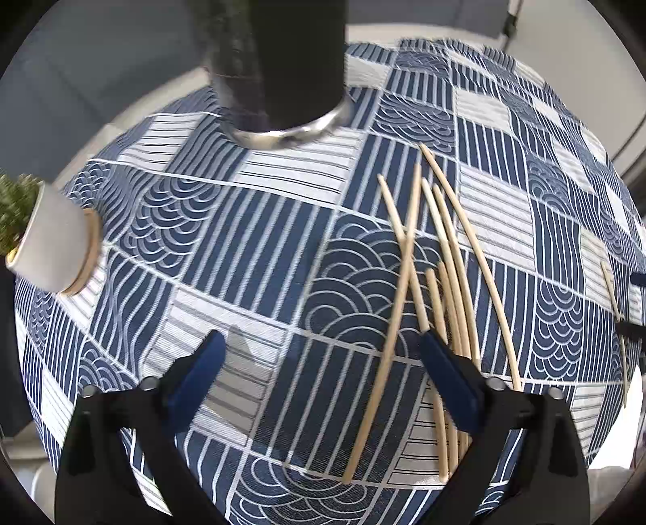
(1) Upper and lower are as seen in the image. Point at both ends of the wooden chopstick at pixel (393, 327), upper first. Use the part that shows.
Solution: (418, 163) and (344, 482)
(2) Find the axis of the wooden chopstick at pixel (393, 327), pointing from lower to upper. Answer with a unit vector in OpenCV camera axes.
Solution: x=0.27, y=-0.91, z=0.32
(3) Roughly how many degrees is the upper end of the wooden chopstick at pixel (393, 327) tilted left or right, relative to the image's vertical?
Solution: Right by 13°
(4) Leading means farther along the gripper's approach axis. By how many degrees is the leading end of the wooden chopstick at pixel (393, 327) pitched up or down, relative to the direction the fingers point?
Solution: Up by 56°
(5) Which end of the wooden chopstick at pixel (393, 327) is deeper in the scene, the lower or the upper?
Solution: Upper
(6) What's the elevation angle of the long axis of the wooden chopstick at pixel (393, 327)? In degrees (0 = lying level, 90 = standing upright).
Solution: 0°
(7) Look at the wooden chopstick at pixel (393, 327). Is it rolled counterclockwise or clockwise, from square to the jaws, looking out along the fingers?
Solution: Clockwise
